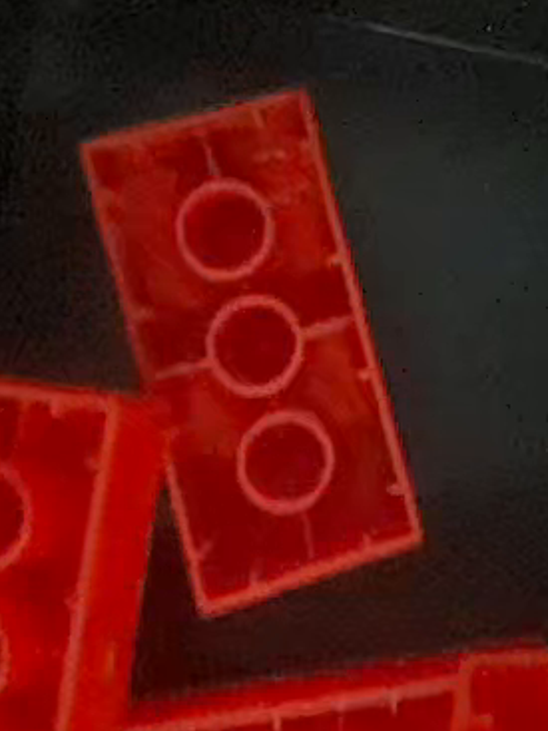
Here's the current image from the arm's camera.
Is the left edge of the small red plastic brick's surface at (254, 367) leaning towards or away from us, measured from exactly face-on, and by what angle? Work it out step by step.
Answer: Normal (right, down, forward): (-0.10, -0.01, -0.99)
Result: 7 degrees away.
